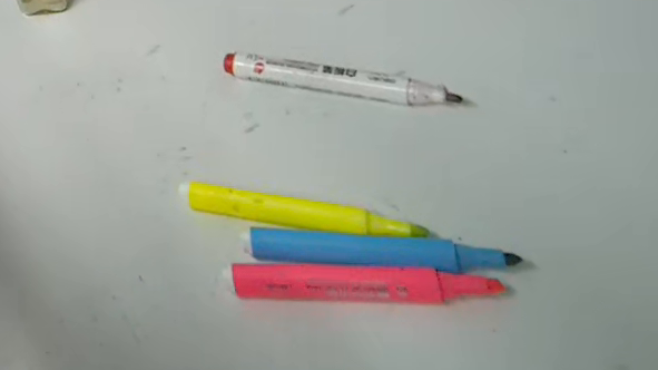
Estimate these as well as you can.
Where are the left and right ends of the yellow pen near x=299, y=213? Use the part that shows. x=185, y=197 and x=429, y=231
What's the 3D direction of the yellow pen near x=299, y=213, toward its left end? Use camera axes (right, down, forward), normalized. [-0.99, -0.04, 0.12]
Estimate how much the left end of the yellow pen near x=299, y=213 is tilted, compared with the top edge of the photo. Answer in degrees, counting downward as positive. -8
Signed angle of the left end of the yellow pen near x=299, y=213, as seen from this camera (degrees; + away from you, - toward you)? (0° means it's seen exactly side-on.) 8
